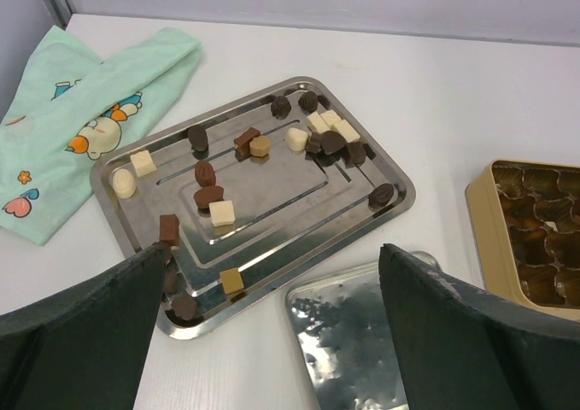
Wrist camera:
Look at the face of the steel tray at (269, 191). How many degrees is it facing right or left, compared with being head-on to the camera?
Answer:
3 degrees right.
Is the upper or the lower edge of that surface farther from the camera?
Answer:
Upper.
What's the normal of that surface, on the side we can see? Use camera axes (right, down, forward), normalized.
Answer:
(0.10, -0.49, -0.87)
